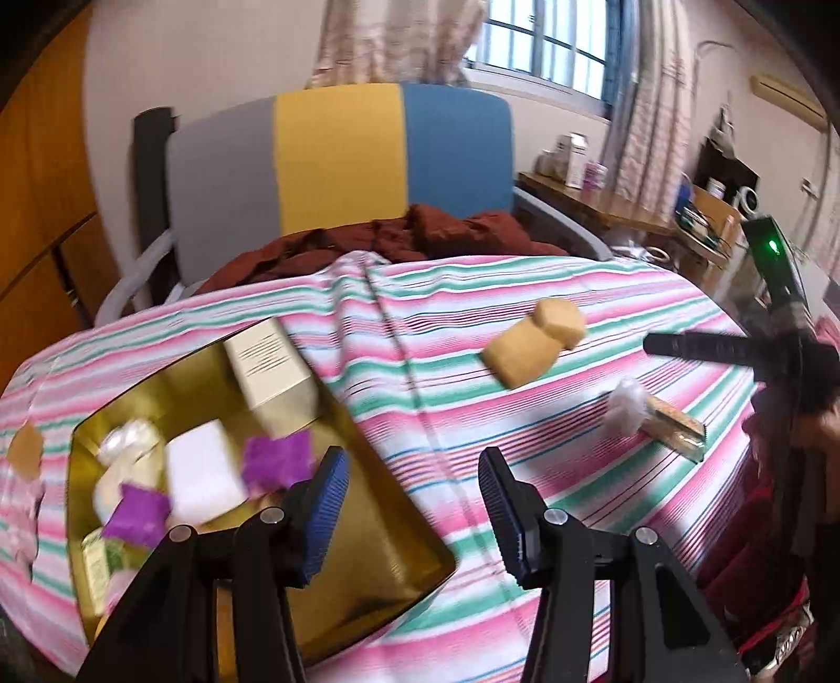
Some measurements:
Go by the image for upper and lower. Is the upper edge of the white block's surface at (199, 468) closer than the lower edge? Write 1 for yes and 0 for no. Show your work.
Normal (right, down, forward): x=0.03, y=-0.84, z=-0.55
Result: 0
